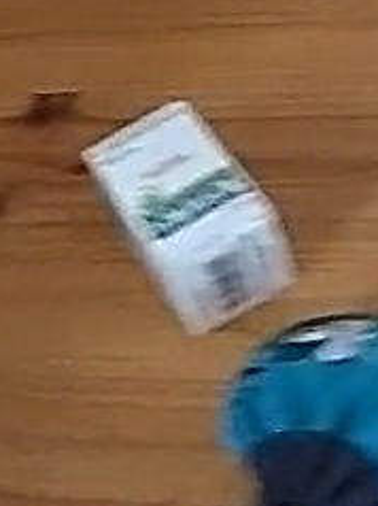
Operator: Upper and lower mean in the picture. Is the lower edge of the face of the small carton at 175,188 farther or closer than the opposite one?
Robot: Closer.
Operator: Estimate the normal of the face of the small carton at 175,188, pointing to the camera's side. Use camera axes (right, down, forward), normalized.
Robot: [-0.26, -0.61, -0.74]
